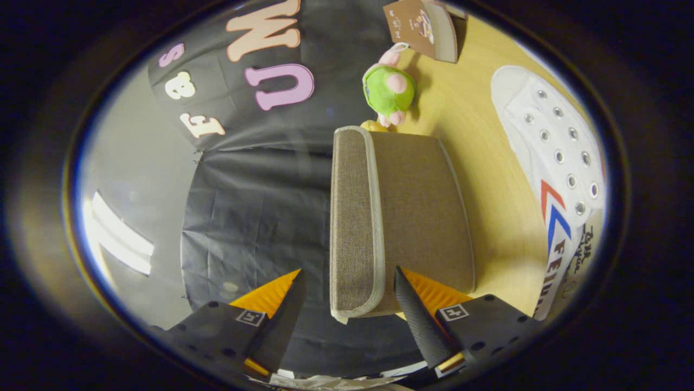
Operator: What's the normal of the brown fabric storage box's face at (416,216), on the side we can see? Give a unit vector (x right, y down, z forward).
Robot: x=0.15, y=-0.42, z=-0.90
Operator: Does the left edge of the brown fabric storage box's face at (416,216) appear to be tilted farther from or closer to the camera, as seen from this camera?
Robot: Closer.
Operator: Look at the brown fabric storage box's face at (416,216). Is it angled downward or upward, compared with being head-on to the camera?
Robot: Up.
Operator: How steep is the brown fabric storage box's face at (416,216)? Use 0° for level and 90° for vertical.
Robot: 85°.
